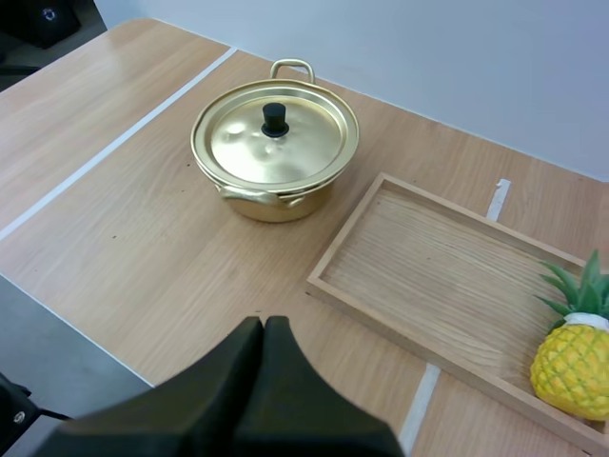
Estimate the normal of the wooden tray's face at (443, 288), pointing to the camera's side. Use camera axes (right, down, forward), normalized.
x=0.00, y=-0.56, z=-0.83
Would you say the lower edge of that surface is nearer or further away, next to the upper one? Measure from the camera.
Nearer.
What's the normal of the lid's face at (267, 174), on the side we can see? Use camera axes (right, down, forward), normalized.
x=-0.03, y=-0.58, z=-0.81
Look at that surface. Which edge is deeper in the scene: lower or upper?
The upper edge.
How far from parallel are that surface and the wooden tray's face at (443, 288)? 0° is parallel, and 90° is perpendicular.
2°.
